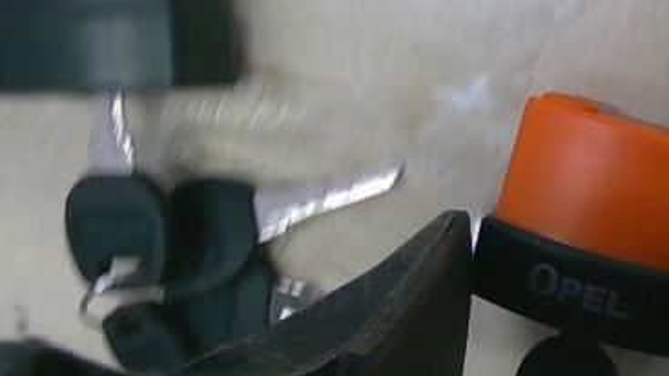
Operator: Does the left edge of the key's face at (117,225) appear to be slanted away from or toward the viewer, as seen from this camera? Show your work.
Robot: Normal (right, down, forward): (-0.52, 0.20, -0.83)
Result: Away from the viewer.
